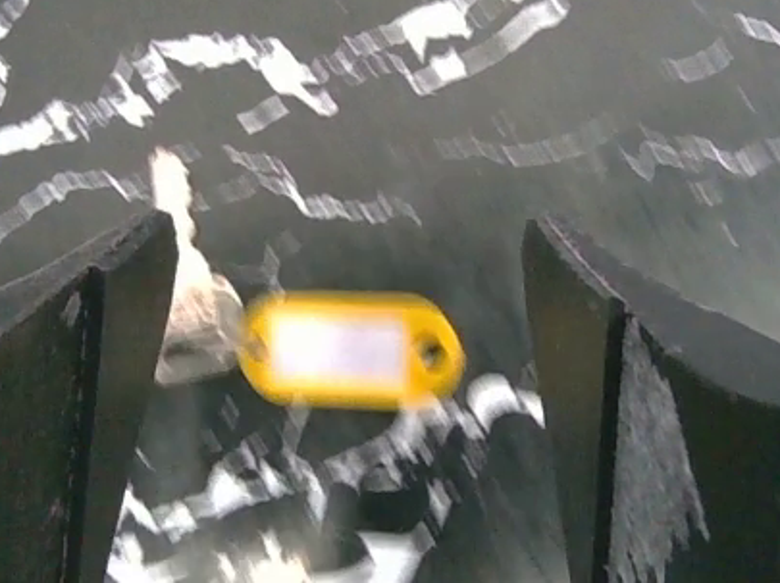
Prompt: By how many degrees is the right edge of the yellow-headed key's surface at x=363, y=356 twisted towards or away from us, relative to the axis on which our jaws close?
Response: 4° towards us

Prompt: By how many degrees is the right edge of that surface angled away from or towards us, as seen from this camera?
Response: 5° towards us

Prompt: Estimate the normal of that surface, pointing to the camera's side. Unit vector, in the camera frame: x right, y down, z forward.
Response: (-0.05, -0.05, -1.00)

